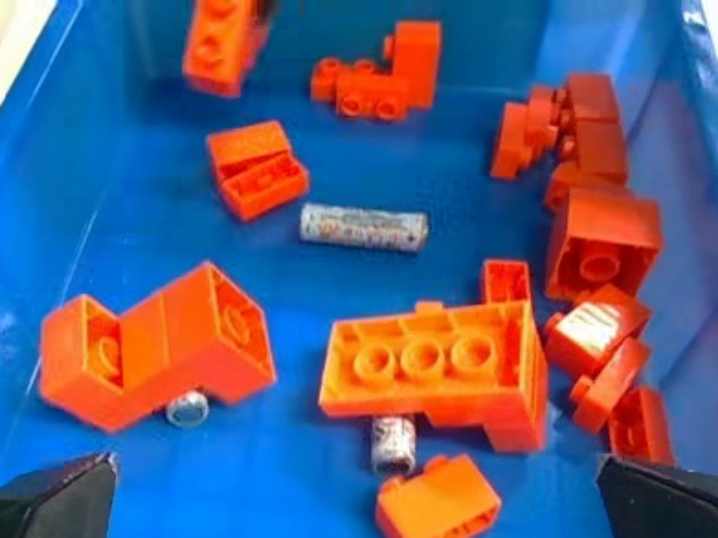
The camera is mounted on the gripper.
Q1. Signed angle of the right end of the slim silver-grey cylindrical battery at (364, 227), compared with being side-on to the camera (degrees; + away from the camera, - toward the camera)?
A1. -3

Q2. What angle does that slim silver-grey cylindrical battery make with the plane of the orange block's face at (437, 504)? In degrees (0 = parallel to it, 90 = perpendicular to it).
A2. 0°

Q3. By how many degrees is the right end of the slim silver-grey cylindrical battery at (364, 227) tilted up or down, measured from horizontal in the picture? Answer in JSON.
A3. {"direction": "down", "degrees": 5}

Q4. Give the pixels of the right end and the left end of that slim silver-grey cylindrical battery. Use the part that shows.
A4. (428, 233) and (301, 222)

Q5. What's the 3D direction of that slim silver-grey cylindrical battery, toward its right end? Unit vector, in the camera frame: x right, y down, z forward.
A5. (0.99, 0.10, -0.05)

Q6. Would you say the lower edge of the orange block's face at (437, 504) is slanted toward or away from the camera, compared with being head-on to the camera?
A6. toward

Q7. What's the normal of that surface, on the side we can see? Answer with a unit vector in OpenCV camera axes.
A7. (0.02, -0.68, -0.74)

